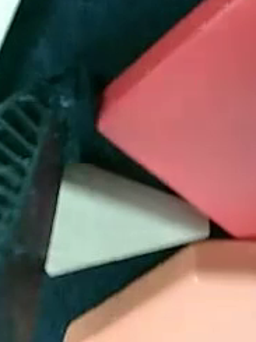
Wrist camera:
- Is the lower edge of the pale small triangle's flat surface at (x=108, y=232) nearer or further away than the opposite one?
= Further away
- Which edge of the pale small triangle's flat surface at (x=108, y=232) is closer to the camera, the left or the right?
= Right
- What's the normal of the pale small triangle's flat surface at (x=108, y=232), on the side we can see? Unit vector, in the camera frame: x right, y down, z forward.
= (-0.08, 0.63, -0.77)
